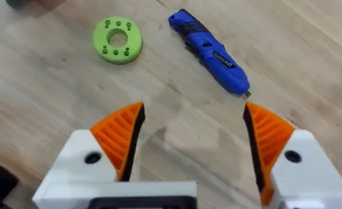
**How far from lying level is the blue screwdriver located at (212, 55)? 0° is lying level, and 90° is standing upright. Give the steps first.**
Ends: lower (248, 97); upper (175, 11)
Axis, upper to lower (right, down, forward): x=0.63, y=0.77, z=-0.11
Up: x=0.07, y=-0.14, z=-0.99
Result: 2 degrees.

